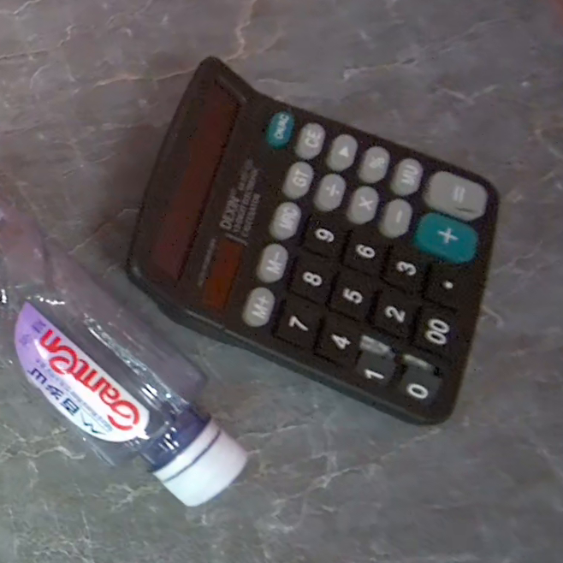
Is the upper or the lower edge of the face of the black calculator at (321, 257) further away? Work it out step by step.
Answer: Normal (right, down, forward): [0.53, -0.28, -0.80]
Result: upper
